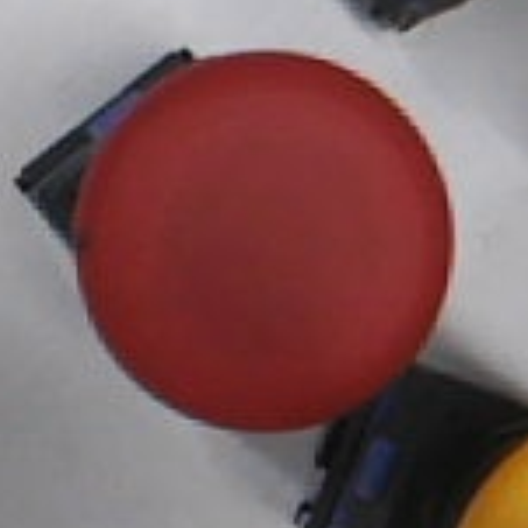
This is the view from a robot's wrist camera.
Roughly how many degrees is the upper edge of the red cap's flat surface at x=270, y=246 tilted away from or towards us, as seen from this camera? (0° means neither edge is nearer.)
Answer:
Towards us by 2 deg
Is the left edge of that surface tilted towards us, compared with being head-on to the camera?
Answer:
Yes
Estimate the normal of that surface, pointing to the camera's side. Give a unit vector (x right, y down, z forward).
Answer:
(0.17, 0.04, -0.98)
